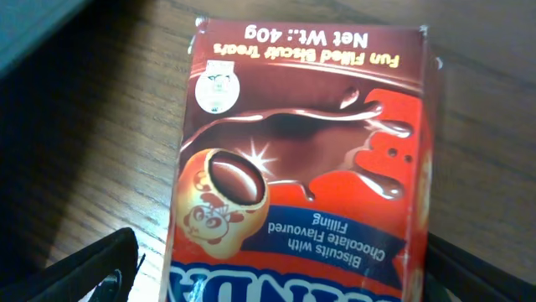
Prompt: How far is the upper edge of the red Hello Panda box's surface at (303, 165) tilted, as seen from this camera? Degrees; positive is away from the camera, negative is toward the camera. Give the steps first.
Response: Normal (right, down, forward): [-0.09, -0.06, -0.99]
Result: 1

